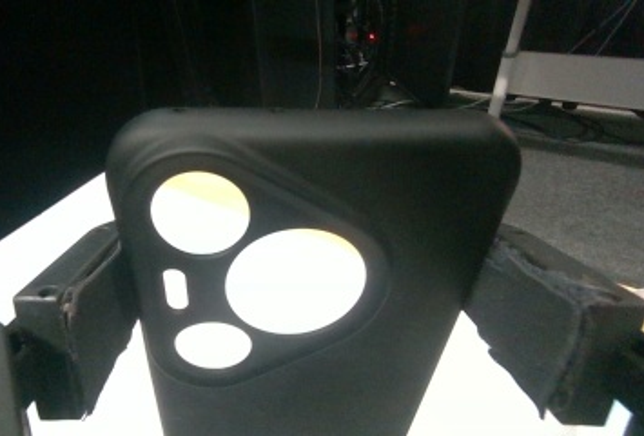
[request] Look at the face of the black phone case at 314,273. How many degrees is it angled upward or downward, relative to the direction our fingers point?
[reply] 7° downward
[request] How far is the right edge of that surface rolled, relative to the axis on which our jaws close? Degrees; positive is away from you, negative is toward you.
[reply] 2
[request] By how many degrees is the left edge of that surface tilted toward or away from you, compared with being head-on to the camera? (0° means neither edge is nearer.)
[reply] 11° toward me
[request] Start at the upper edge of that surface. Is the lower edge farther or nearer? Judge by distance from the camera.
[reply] Farther
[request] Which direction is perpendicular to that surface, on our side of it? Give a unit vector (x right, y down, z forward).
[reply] (0.17, 0.43, -0.89)
